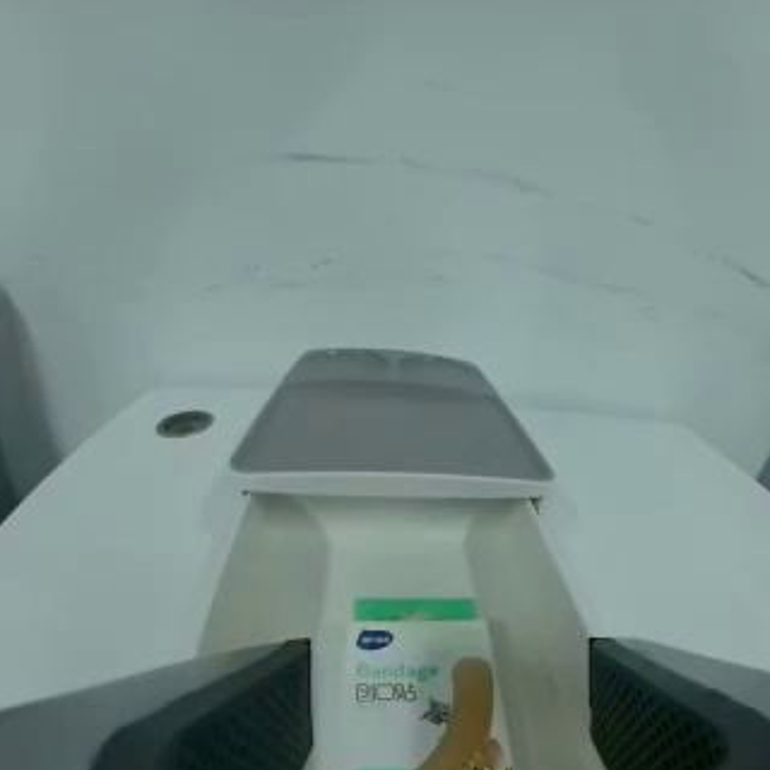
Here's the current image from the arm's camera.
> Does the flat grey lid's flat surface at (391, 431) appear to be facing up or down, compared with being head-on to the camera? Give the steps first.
Normal (right, down, forward): x=0.07, y=-0.94, z=-0.35
Result: Up.
